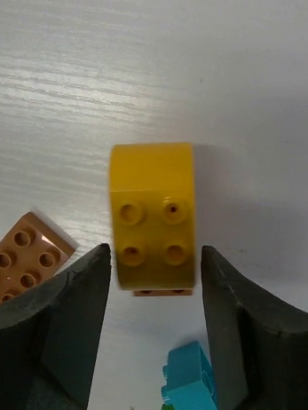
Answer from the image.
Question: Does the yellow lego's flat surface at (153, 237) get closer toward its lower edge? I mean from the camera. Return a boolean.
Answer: false

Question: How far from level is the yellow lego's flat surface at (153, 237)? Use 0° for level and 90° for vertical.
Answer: 3°

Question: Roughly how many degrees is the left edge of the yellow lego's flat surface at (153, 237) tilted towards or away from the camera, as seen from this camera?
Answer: 2° away from the camera

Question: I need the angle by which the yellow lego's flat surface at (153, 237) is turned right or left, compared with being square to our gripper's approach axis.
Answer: 2° right

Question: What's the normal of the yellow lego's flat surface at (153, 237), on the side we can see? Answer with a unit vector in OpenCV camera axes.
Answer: x=-0.02, y=0.23, z=-0.97

